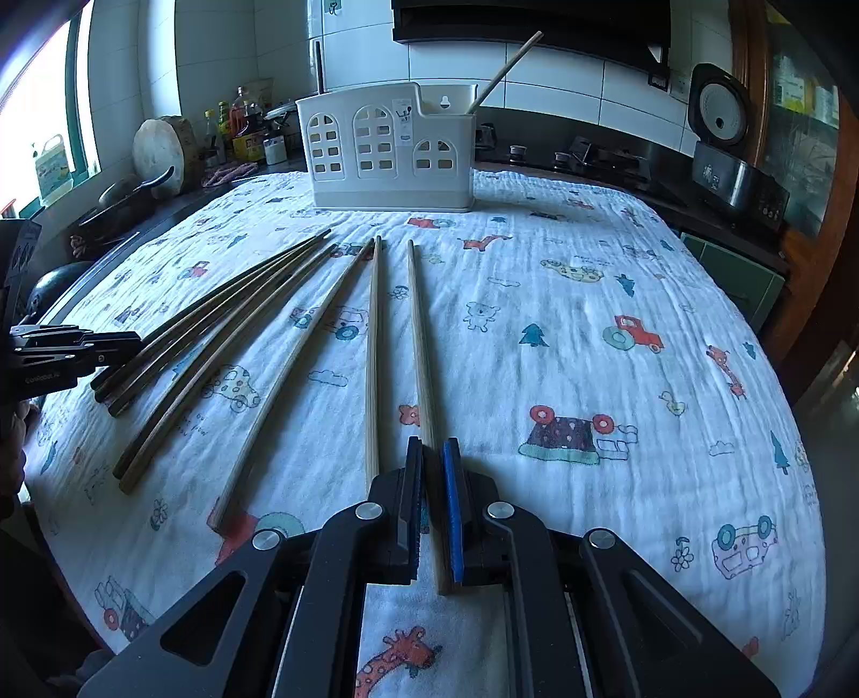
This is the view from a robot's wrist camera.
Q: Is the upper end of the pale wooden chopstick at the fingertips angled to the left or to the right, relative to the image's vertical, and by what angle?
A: Left by 6 degrees
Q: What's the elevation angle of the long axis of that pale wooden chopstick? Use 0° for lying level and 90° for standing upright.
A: 0 degrees
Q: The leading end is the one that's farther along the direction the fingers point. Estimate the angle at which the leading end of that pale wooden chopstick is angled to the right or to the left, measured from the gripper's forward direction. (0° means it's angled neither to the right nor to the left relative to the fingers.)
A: Left by 5 degrees
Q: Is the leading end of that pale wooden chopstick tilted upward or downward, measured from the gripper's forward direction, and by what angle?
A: Up by 31 degrees
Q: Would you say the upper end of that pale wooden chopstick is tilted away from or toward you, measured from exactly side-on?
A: Away
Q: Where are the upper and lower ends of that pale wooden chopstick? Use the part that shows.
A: <410, 240> and <445, 594>
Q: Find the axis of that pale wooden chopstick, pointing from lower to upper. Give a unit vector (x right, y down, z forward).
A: (-0.08, -0.68, 0.73)
